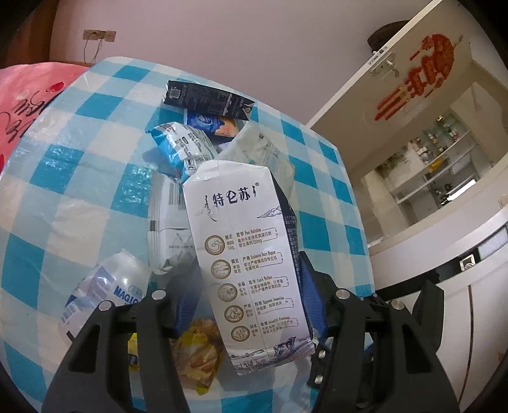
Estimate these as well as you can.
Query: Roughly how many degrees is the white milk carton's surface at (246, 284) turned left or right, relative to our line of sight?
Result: 0°
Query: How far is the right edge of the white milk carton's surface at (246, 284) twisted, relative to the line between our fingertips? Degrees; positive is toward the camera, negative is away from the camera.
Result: 0
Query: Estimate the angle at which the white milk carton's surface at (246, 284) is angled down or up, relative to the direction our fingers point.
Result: up by 26°
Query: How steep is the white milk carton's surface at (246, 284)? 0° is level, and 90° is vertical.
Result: 34°
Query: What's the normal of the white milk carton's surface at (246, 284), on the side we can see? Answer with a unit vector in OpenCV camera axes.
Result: x=0.04, y=-0.19, z=-0.98
